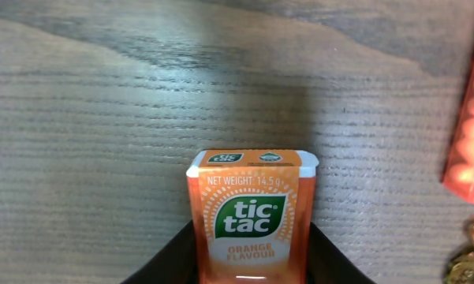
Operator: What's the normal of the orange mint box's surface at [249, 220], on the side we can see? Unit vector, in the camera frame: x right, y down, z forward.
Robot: [-0.04, 0.21, -0.98]
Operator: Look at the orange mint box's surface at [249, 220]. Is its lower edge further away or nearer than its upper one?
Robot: further away
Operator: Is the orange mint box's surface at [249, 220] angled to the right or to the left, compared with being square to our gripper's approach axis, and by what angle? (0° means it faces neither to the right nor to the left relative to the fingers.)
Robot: to the right by 4 degrees
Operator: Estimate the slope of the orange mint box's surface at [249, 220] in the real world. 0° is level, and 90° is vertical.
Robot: 4 degrees
